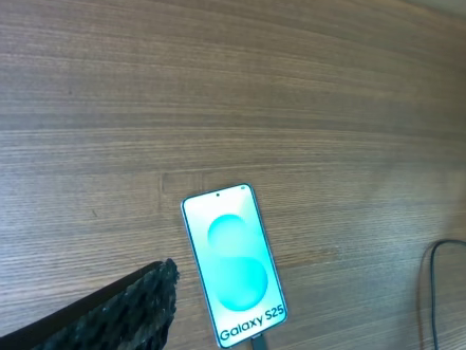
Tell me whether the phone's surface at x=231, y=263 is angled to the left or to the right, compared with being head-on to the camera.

right

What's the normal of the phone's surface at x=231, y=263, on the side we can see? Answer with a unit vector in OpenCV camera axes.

[0.18, -0.18, -0.97]

